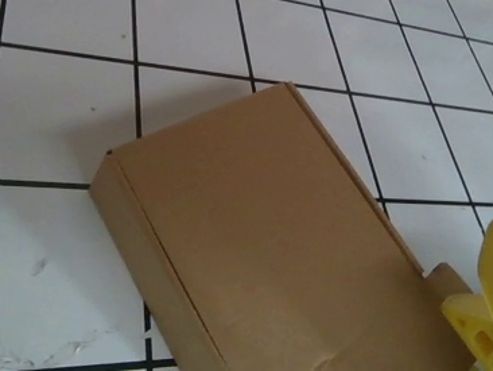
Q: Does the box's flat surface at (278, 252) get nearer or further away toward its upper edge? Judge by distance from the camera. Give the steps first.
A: Normal (right, down, forward): [0.42, -0.37, -0.83]
Result: Further away.
